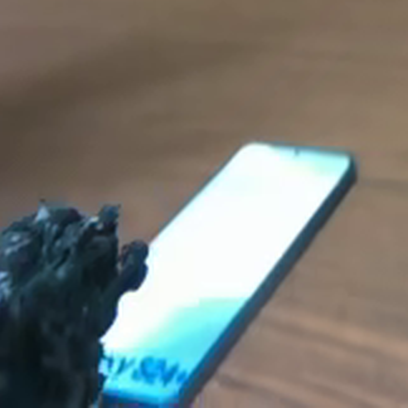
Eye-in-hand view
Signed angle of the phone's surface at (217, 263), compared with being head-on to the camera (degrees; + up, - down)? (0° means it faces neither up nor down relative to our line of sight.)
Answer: 50
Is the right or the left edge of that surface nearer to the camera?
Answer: the right edge
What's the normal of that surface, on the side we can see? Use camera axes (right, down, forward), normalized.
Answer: x=-0.28, y=-0.78, z=-0.56
